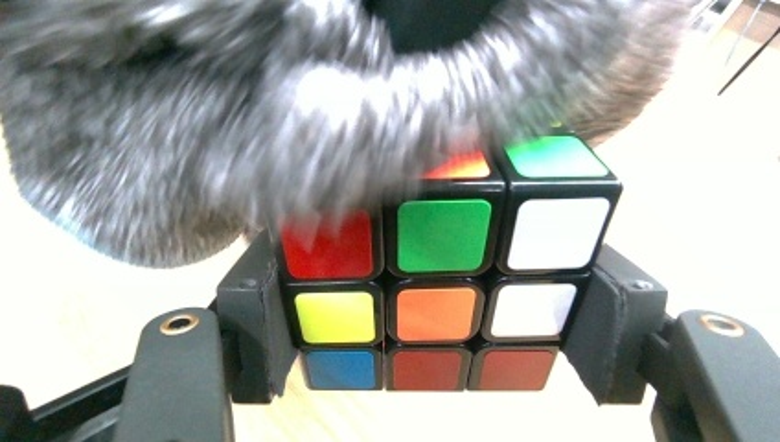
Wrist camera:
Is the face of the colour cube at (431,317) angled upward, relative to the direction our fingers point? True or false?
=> false
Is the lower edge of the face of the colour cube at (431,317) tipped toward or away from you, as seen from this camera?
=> away from me
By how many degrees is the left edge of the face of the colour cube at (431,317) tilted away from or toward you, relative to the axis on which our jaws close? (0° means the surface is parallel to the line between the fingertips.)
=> 1 degree toward me
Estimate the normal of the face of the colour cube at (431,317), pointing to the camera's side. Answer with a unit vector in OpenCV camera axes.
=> [0.02, 0.52, -0.85]
